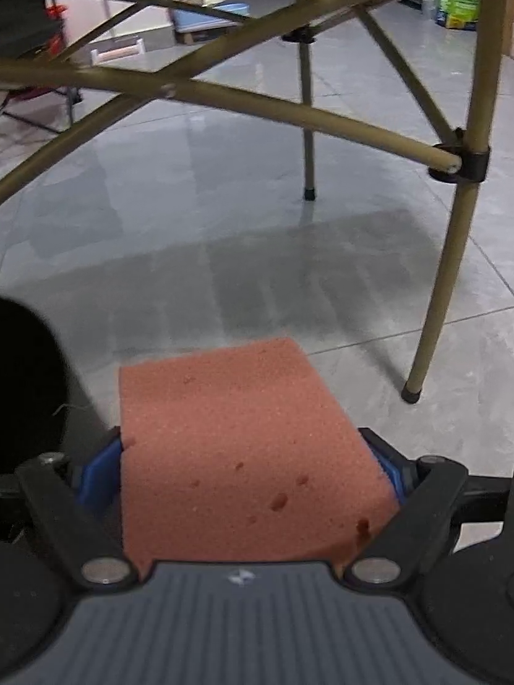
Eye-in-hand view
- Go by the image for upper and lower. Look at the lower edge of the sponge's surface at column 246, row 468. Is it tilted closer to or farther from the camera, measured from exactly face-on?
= closer to the camera
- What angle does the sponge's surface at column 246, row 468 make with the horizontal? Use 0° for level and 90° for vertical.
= 20°
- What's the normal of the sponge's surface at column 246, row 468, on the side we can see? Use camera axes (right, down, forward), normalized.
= [-0.04, -0.85, -0.53]
